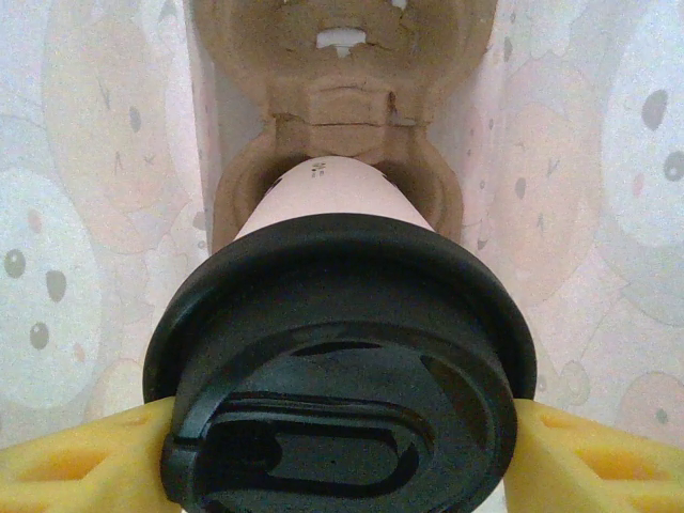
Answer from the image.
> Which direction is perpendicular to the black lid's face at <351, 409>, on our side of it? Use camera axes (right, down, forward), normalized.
x=0.04, y=0.43, z=-0.90
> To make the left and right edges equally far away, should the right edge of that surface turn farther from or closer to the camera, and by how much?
turn it closer to the camera by 4 deg
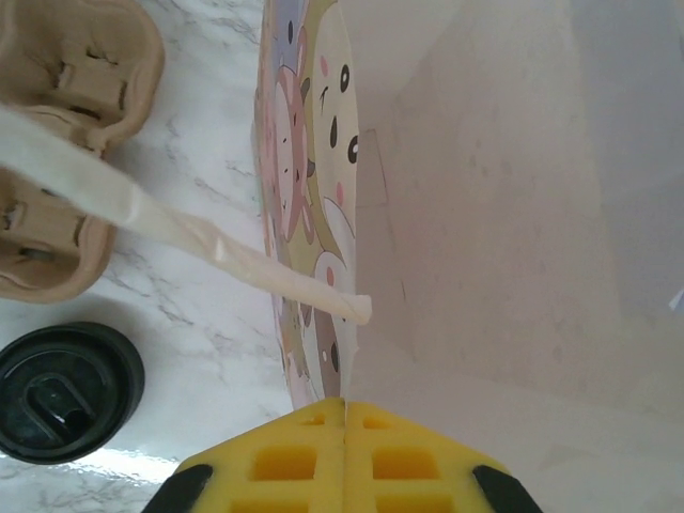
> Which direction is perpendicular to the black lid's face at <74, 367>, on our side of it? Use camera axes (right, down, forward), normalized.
x=0.29, y=-0.08, z=-0.95
